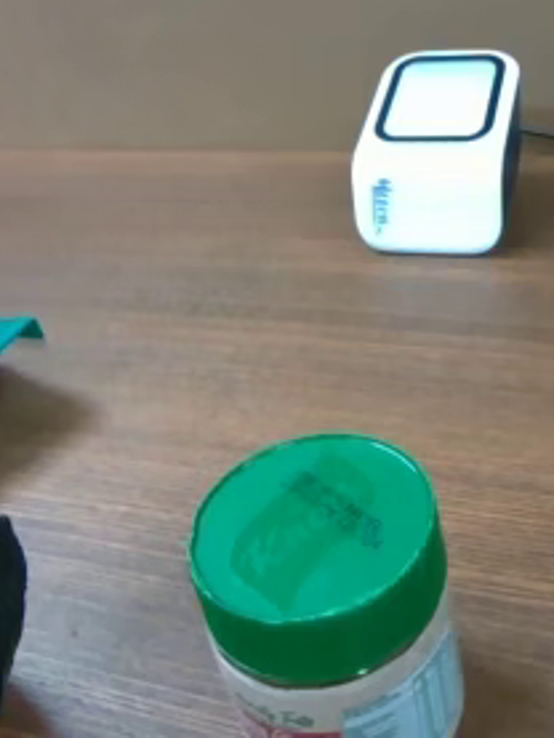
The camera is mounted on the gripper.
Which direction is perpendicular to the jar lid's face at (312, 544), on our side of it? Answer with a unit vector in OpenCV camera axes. (-0.19, -0.80, -0.58)
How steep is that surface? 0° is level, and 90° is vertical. 1 deg.
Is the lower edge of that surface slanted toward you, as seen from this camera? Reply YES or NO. YES
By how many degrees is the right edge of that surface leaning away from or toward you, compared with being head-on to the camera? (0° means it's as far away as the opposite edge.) Toward me by 13 deg.
